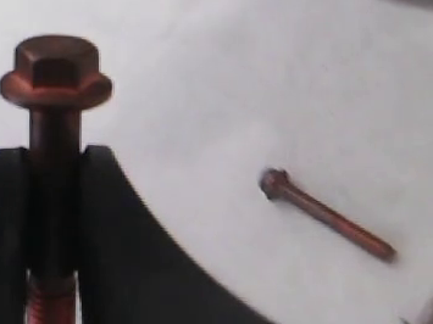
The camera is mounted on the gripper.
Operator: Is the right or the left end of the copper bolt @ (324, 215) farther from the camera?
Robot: Left
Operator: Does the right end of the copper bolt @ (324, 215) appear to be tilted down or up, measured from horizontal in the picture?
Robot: Down
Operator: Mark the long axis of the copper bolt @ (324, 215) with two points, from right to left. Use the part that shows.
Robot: (394, 258) and (261, 175)
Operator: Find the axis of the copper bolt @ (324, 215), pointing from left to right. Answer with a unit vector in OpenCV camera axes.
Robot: x=0.68, y=0.43, z=-0.59
